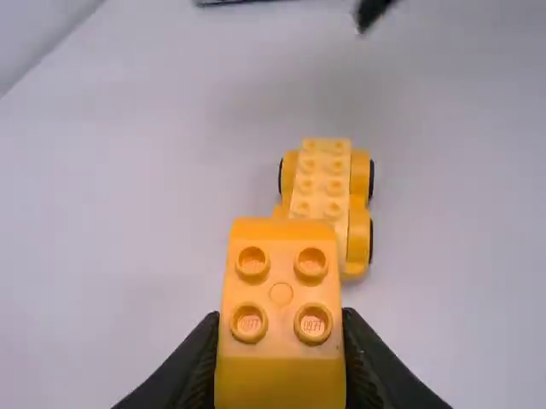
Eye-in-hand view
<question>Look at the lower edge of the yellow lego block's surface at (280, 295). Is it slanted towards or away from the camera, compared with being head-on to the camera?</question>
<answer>towards the camera</answer>
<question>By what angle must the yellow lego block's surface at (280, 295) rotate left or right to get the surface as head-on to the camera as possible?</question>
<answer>turn it 3 degrees right</answer>
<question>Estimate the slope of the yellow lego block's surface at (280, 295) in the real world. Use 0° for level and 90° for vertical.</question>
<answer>9 degrees</answer>
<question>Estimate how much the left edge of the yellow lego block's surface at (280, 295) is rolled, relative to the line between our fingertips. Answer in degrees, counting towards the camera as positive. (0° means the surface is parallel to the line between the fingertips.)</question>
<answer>-2</answer>
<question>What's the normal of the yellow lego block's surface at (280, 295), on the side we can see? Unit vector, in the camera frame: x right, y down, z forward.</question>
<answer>(-0.07, -0.51, -0.86)</answer>
